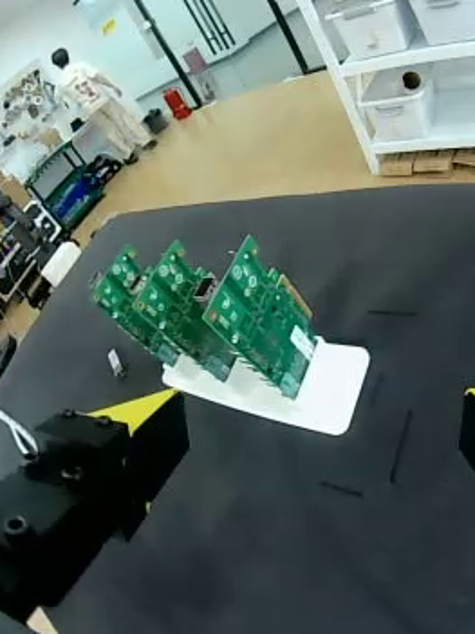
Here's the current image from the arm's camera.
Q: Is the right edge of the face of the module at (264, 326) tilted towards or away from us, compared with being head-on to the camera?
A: away
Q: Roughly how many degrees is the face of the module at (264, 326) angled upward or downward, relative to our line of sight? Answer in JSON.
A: {"direction": "down", "degrees": 8}
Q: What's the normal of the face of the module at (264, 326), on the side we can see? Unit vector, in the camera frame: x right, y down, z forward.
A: x=0.71, y=0.08, z=-0.70
